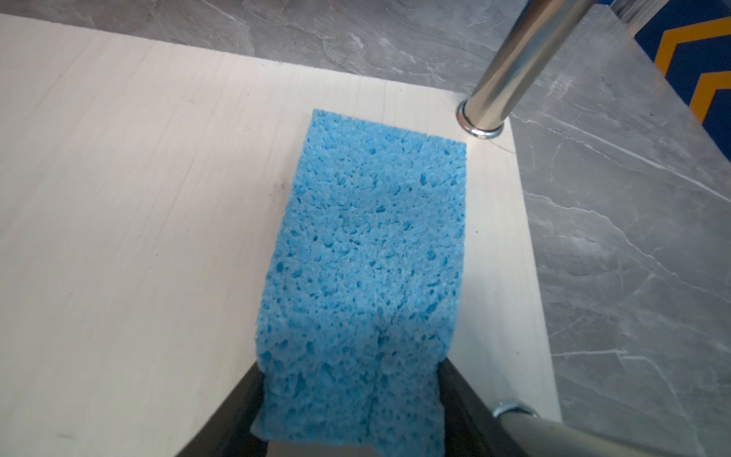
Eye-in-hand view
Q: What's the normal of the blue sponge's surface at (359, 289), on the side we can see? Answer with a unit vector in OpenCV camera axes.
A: [0.14, -0.36, -0.92]
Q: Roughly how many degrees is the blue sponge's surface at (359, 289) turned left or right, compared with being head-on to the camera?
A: 7 degrees right
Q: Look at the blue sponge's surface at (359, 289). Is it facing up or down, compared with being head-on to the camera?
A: up
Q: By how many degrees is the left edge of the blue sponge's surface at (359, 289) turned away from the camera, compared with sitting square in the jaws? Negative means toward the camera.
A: -6
